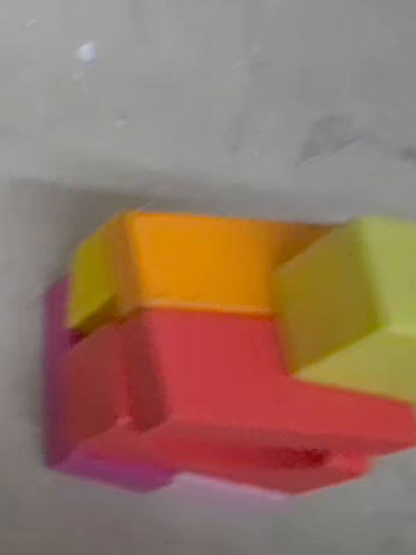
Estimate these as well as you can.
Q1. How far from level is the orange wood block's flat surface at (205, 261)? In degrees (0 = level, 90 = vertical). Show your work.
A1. Normal (right, down, forward): (0.48, -0.48, -0.73)
Up: (0.52, -0.43, -0.74)
Result: 3 deg

